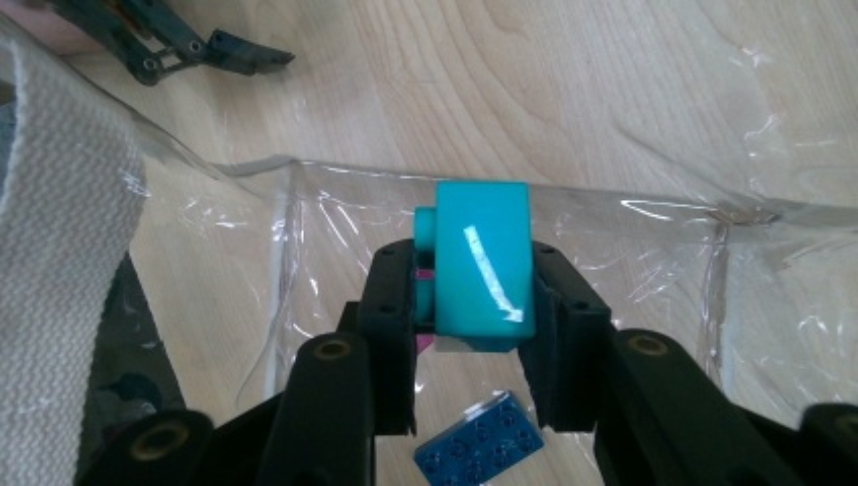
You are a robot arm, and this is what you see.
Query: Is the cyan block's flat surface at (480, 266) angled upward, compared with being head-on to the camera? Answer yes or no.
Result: yes
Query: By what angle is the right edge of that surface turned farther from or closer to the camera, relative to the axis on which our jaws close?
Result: 4 degrees closer to the camera
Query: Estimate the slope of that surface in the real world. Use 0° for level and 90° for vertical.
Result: 21 degrees
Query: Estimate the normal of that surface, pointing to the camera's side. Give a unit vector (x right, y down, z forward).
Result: [-0.07, -0.33, -0.94]
